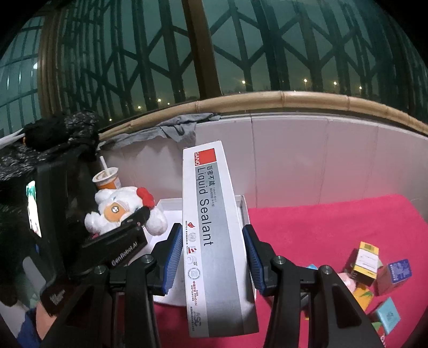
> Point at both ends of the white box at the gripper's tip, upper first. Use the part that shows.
[202, 142] and [224, 337]
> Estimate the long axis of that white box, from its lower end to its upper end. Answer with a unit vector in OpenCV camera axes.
(-0.11, -0.71, 0.69)
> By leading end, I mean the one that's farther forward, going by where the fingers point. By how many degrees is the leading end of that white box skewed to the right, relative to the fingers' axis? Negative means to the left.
-7
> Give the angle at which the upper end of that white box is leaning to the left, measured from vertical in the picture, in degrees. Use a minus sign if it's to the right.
7
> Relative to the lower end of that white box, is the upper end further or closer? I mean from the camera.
Further
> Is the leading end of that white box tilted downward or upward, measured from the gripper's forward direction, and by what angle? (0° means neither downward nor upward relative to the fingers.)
Up by 34°
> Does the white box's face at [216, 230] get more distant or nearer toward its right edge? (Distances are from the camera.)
Nearer
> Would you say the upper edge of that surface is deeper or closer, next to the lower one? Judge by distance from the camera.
Deeper
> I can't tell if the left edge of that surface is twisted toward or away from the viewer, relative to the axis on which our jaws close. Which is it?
Away
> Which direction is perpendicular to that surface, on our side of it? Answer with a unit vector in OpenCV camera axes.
(-0.20, -0.66, -0.72)
